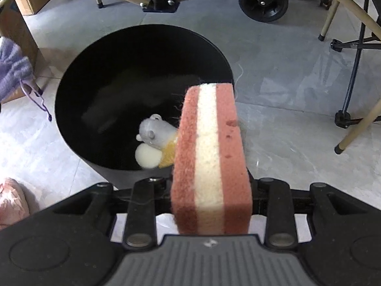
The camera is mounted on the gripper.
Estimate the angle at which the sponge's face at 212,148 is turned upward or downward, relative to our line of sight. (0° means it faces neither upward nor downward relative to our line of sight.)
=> 45 deg up
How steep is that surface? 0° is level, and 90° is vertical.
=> 22 deg
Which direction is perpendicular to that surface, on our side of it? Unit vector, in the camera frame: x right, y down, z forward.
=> [-0.10, -0.72, -0.69]
